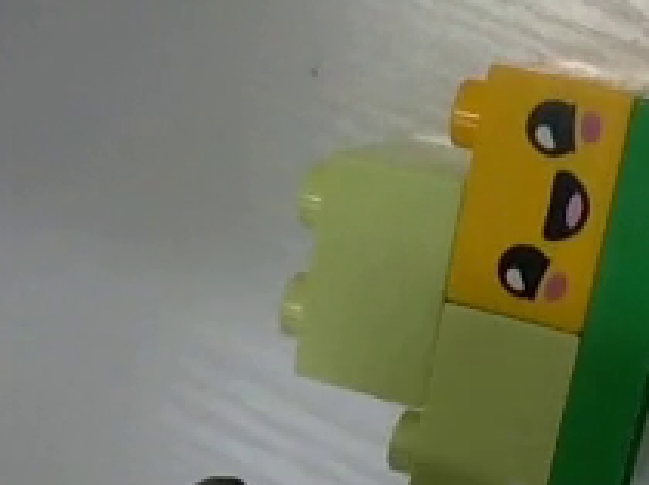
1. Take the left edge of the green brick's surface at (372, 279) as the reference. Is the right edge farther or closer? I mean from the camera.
Closer.
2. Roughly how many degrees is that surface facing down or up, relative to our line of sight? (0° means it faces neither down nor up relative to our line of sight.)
10° down.
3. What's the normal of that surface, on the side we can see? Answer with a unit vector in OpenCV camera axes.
x=-0.39, y=0.13, z=-0.91
